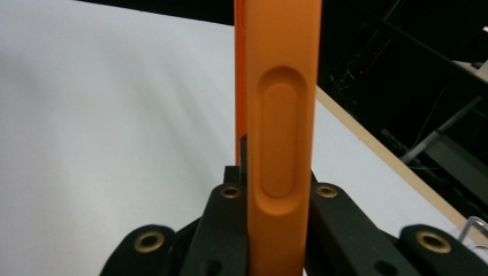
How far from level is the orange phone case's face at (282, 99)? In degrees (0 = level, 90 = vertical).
69°

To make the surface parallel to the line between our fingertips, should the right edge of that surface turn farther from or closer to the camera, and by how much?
turn it farther from the camera by 1°

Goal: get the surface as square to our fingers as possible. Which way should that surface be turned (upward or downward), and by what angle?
turn it upward by 1°

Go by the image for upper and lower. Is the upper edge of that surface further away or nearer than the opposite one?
nearer

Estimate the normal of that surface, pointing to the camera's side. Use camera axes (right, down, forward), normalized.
x=-0.01, y=0.33, z=-0.94

